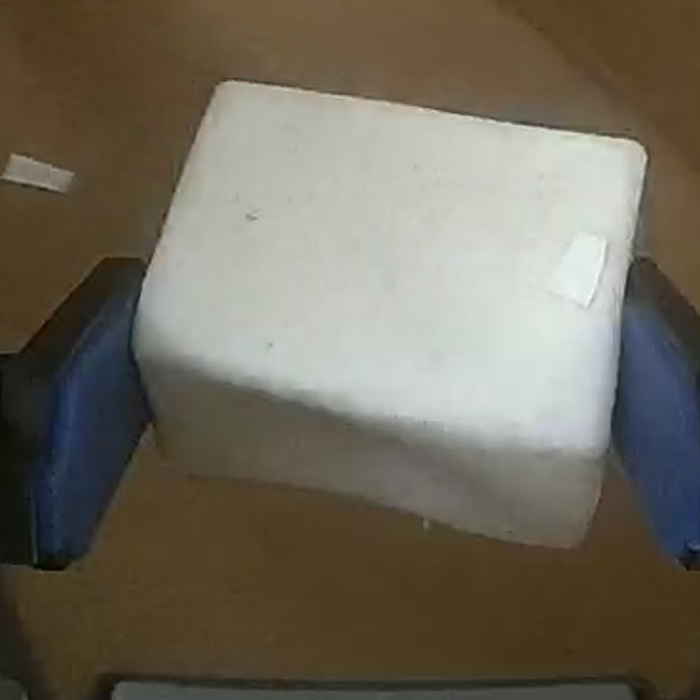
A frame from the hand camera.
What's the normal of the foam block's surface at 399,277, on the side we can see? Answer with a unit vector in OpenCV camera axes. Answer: x=-0.08, y=-0.45, z=-0.89
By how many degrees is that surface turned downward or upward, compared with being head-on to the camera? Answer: 30° upward
